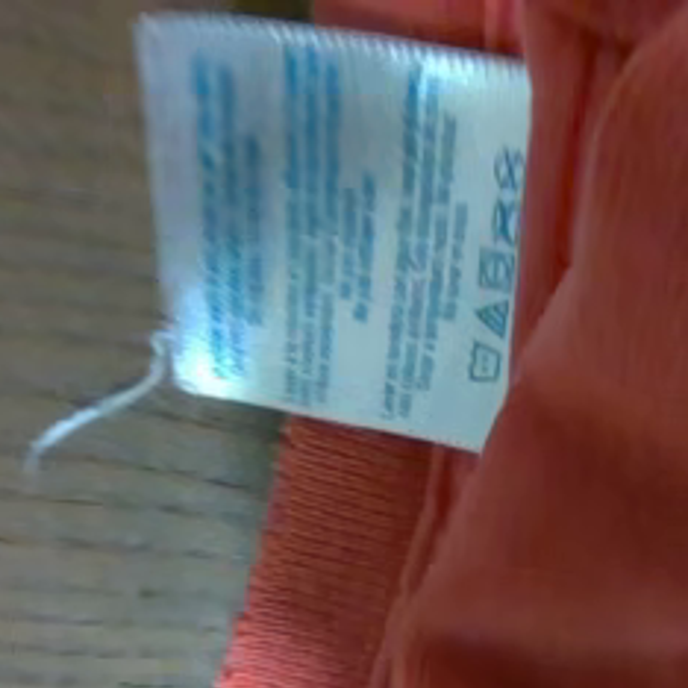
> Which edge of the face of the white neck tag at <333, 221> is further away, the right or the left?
the left edge
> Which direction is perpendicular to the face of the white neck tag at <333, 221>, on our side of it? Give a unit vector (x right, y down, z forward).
(-0.25, 0.16, -0.95)
